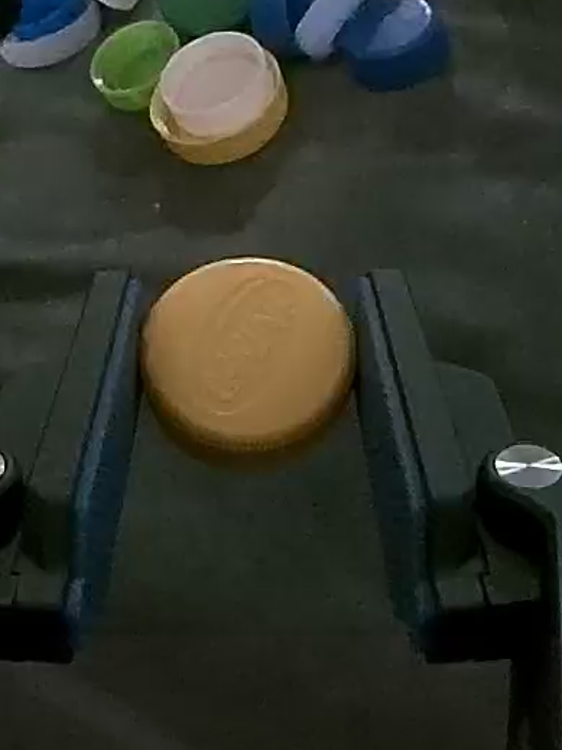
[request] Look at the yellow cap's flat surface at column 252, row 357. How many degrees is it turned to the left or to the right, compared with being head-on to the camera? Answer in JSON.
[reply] {"direction": "none", "degrees": 0}
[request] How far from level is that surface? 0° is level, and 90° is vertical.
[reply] 17 degrees
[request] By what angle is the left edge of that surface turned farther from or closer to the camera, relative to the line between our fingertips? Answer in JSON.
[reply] {"direction": "farther", "degrees": 2}
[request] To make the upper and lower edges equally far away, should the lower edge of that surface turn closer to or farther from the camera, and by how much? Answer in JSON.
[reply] {"turn": "farther", "degrees": 27}
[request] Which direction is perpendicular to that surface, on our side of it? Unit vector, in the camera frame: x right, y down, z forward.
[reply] x=0.02, y=-0.43, z=-0.90
